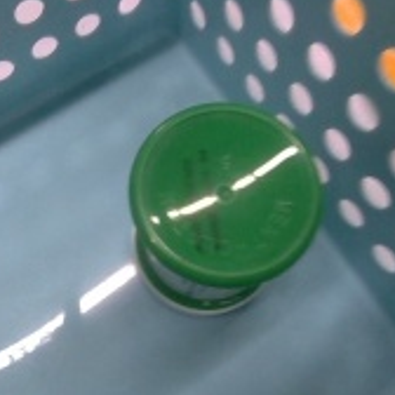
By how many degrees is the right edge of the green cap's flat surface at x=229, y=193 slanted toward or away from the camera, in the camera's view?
7 degrees away.

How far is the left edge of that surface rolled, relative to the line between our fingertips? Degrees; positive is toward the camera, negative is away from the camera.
0

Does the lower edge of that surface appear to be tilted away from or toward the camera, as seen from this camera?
Toward.

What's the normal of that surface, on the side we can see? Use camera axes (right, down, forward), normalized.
[0.05, -0.31, -0.95]

